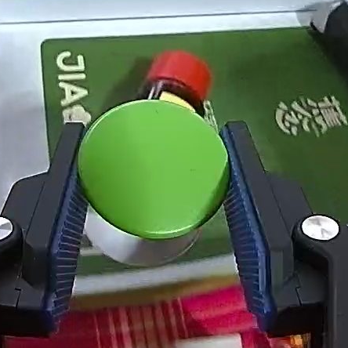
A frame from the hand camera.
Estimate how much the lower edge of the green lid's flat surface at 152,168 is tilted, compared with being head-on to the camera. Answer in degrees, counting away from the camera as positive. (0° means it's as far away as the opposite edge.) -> -17
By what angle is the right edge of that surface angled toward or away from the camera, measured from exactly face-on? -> 8 degrees away
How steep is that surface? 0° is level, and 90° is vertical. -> 9 degrees
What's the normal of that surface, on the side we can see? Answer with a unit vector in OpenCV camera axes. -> (0.17, -0.28, -0.94)
